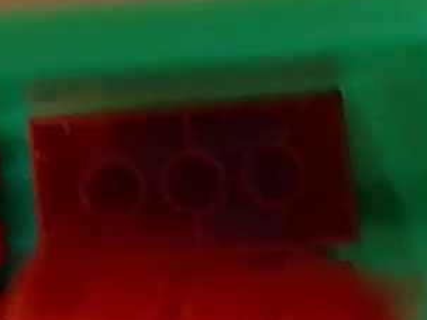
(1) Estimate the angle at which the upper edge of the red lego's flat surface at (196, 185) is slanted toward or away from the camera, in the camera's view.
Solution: 3° away
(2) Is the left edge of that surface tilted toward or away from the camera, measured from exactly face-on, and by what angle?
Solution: 6° toward
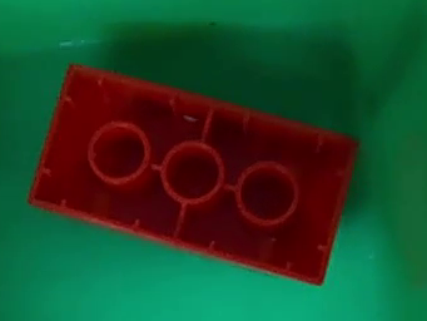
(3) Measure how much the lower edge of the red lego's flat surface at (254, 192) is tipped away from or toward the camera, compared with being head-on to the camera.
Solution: 6° toward
